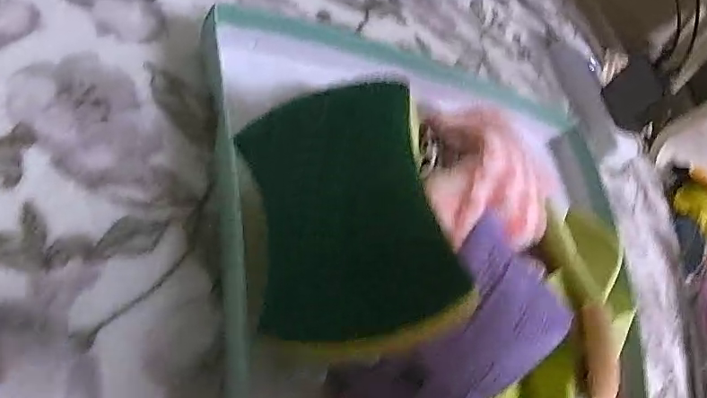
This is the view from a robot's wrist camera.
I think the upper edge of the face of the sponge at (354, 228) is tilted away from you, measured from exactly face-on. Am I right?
Yes

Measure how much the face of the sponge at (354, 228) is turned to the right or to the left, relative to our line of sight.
To the left by 11 degrees

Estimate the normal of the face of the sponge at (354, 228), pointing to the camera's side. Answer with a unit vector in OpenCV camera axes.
(-0.18, -0.44, -0.88)

